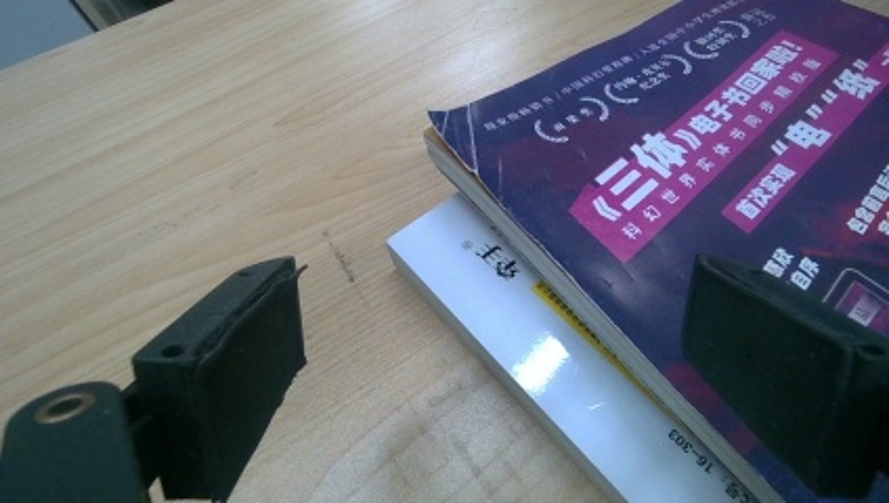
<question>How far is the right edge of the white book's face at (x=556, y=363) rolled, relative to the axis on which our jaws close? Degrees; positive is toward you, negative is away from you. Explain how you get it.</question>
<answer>Normal (right, down, forward): x=-0.13, y=-0.53, z=-0.84
Line between the fingertips: x=1.00, y=0.00, z=0.00
Result: 7</answer>
